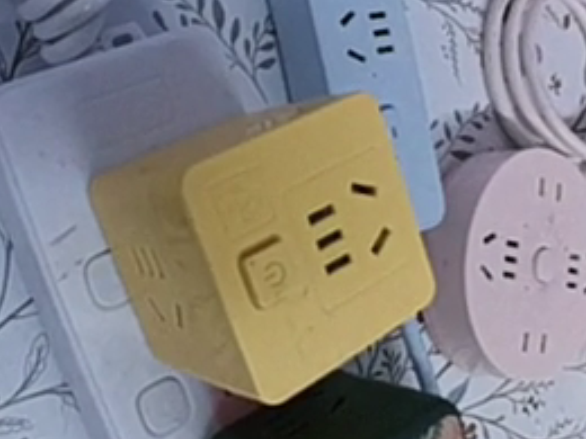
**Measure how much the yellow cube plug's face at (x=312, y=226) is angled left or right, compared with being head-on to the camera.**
Right by 35 degrees.

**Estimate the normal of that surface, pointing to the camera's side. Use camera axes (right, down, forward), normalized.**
[0.56, 0.00, -0.83]

